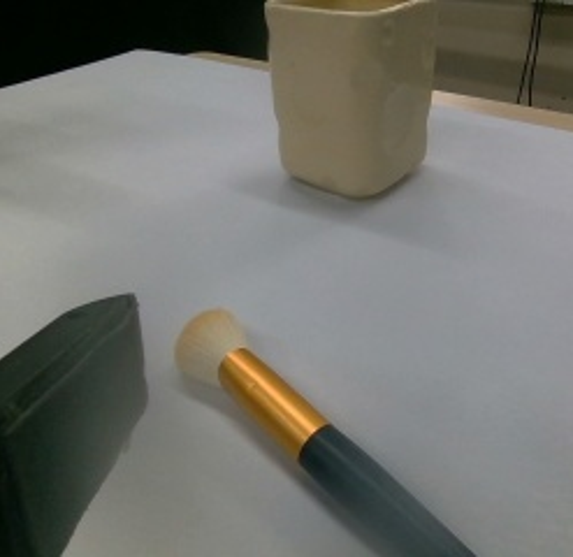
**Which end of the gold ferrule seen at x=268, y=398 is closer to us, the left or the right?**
The right end.

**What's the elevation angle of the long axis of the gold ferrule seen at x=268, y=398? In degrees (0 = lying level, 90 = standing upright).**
5 degrees.

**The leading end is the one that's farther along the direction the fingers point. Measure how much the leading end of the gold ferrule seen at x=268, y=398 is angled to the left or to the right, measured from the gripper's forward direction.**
To the left by 47 degrees.

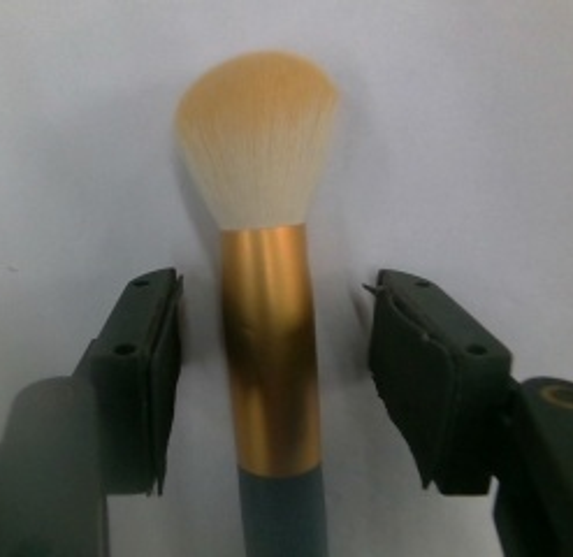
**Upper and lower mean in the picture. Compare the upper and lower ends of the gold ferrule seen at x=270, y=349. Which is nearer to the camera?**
The upper end.

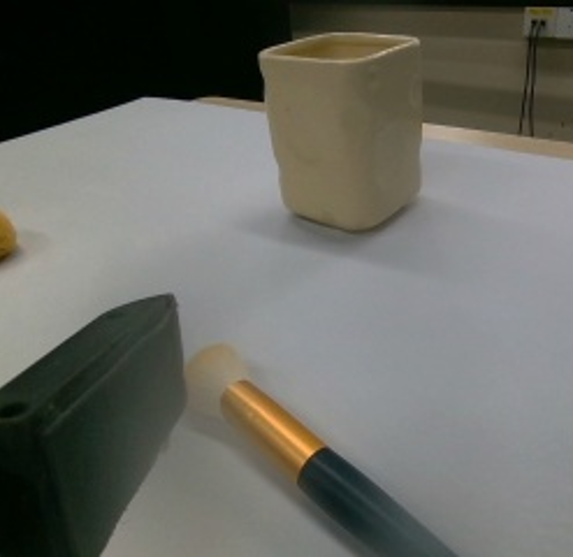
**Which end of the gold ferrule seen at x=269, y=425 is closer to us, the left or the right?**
The right end.

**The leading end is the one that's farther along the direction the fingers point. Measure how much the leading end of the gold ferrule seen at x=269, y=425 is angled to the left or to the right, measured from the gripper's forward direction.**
To the left by 50 degrees.

